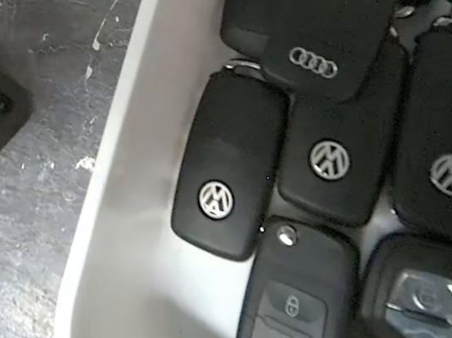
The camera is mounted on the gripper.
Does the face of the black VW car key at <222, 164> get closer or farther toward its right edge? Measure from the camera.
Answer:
Closer
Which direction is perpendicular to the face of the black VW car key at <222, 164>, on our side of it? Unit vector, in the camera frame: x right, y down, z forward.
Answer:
(-0.15, -0.01, -0.99)
